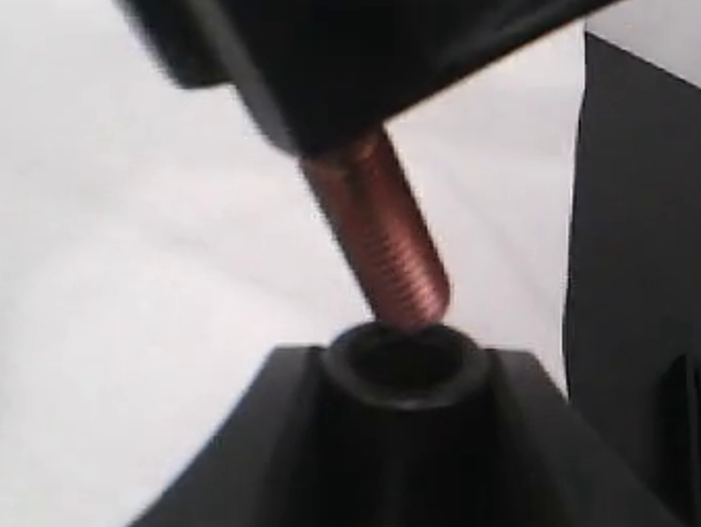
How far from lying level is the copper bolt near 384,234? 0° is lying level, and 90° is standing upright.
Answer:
44 deg.
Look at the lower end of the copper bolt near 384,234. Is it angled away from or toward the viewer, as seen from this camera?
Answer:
Away.
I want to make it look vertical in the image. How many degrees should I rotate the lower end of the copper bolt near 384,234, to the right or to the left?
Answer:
Turn it left by 24 deg.
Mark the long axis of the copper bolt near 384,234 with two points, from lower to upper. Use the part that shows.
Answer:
427,327 and 343,142
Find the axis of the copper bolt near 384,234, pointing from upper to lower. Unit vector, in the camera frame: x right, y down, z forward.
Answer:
x=0.37, y=0.77, z=0.51
